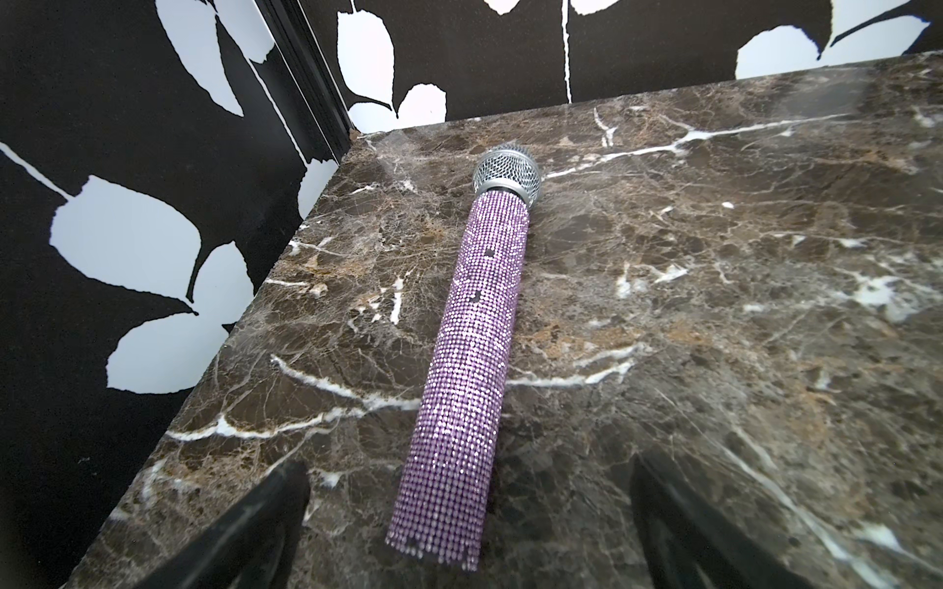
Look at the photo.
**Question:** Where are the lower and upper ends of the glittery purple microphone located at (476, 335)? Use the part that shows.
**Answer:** (430, 560) and (514, 143)

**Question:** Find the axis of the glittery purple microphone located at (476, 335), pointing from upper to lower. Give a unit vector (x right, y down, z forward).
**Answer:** [-0.20, 0.81, -0.55]

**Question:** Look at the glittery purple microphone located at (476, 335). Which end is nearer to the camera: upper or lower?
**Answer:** The lower end

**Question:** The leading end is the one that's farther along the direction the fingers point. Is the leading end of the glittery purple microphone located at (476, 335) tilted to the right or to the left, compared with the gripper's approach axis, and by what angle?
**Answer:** To the right by 14°

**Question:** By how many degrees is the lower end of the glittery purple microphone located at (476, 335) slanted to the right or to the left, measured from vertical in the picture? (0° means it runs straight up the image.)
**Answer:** To the left by 11°

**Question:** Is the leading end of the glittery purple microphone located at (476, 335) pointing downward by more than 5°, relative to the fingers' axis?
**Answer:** Nope

